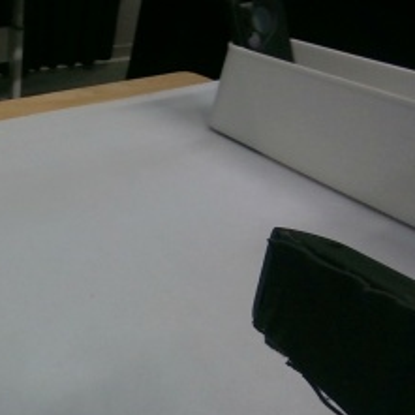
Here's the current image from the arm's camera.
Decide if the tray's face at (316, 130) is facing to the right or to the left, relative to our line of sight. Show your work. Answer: Normal (right, down, forward): [-0.62, 0.30, -0.73]
Result: left
